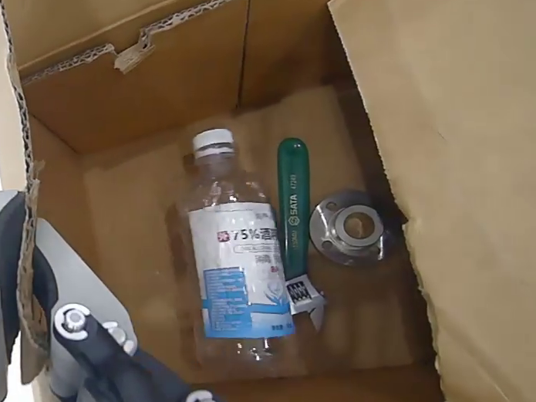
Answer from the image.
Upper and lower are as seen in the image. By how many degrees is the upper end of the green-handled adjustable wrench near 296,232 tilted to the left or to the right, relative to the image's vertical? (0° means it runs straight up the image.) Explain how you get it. Ends: upper 287,138; lower 302,329
Result: 5° to the left
